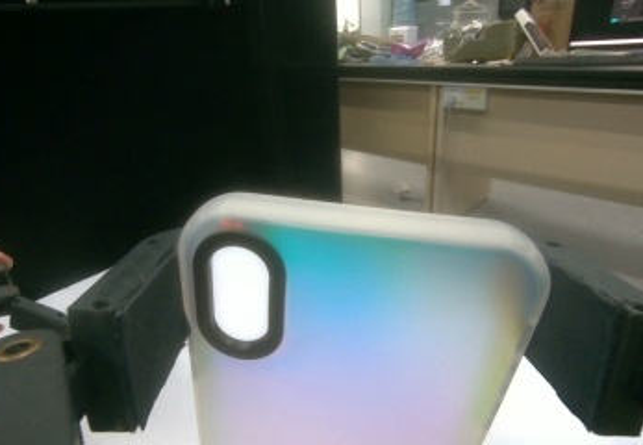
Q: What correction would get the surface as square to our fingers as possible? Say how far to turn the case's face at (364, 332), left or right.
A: Turn it right by 5°
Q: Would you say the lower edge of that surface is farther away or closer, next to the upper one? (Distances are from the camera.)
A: Farther away
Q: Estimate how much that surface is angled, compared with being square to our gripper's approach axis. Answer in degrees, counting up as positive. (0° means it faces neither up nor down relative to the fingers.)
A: -8
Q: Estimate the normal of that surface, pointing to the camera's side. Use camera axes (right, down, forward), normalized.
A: [-0.05, 0.42, -0.91]
